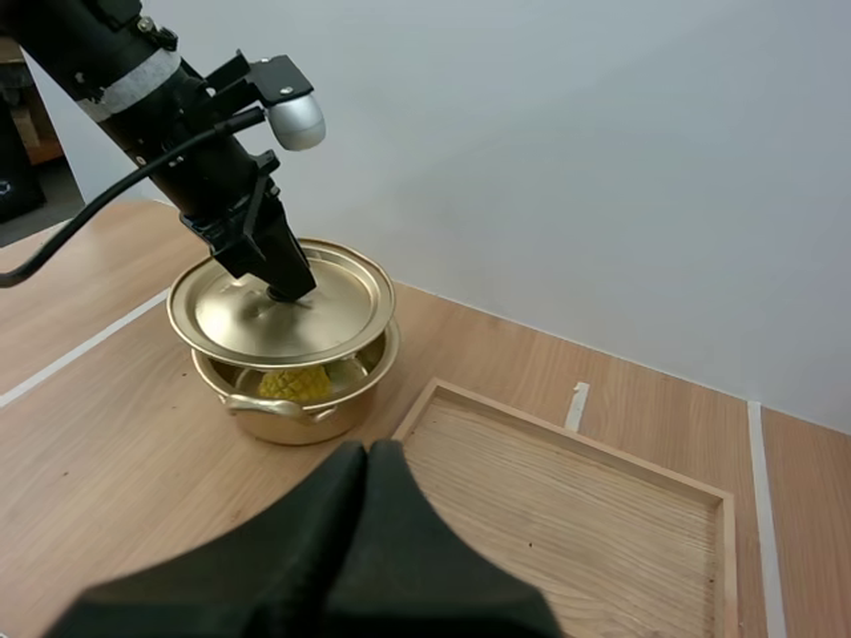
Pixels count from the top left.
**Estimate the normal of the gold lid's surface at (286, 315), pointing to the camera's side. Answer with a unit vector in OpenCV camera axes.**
x=0.15, y=-0.77, z=-0.62

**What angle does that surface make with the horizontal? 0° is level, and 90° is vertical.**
3 degrees

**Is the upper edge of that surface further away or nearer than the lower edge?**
further away

